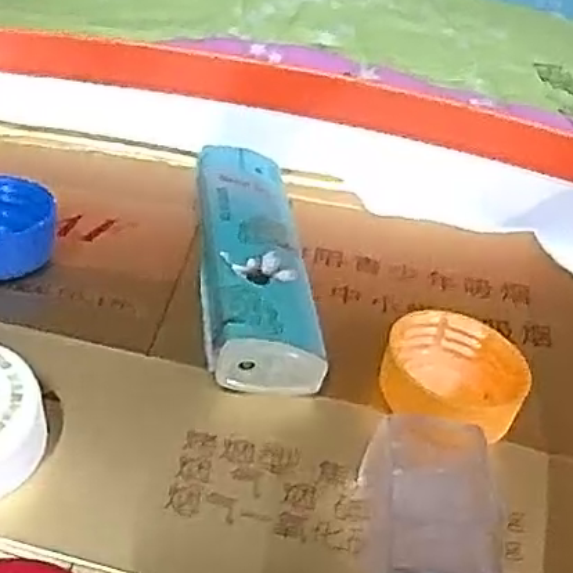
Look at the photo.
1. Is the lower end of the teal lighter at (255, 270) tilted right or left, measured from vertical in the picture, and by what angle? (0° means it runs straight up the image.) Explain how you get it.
Ends: lower (271, 400); upper (235, 141)
Result: right by 8°
